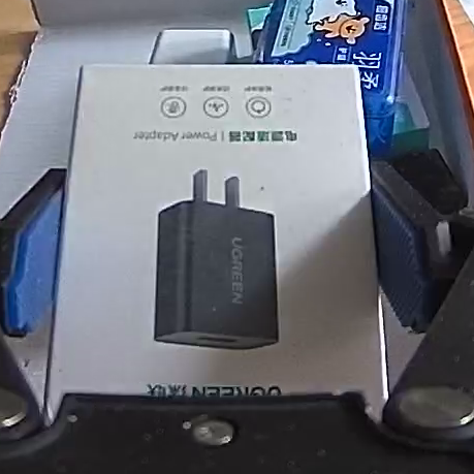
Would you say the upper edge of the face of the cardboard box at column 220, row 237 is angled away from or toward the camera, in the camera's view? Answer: Away
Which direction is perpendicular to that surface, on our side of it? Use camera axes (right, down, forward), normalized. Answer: x=0.01, y=-0.40, z=-0.92
